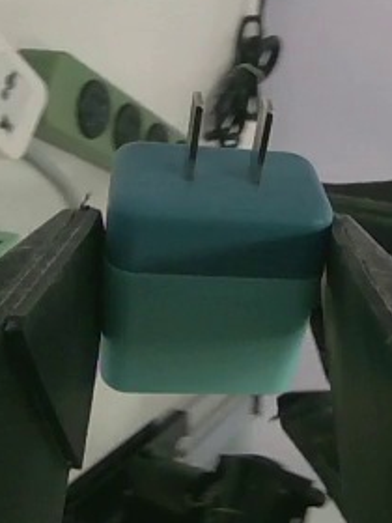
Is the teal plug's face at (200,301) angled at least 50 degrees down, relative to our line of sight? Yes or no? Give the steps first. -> Normal (right, down, forward): x=0.06, y=0.62, z=-0.78
Result: No
